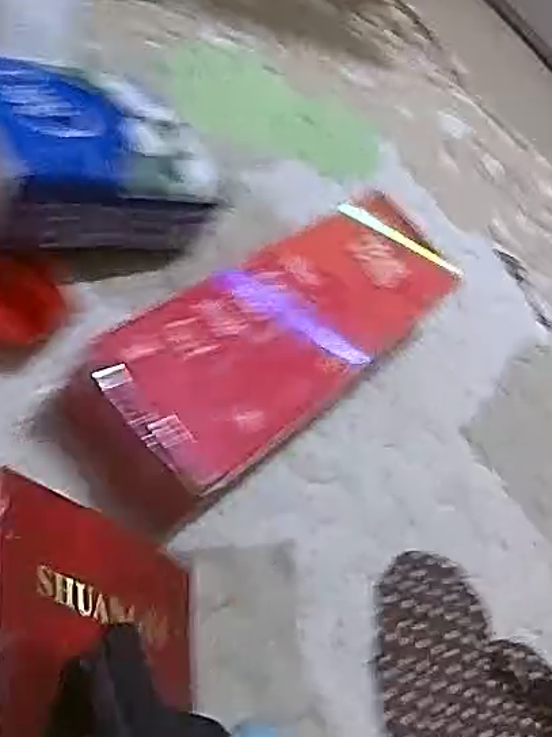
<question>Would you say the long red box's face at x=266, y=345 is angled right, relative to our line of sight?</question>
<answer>yes</answer>
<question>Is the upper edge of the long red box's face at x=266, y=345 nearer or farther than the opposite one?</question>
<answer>farther</answer>
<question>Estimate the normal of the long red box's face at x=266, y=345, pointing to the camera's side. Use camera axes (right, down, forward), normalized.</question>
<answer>(0.54, -0.50, -0.67)</answer>
